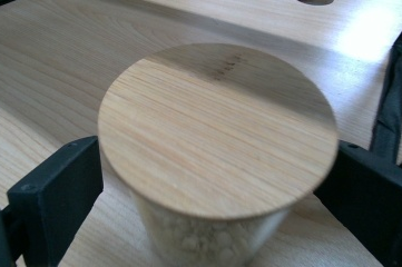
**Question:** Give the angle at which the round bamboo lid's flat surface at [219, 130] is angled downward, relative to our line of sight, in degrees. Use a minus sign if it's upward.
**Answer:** -41

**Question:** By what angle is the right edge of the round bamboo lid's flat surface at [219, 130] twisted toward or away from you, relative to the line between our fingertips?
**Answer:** Toward by 2°.

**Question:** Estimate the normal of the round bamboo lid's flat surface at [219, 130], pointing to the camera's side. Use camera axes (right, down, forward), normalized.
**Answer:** [0.03, -0.64, -0.77]

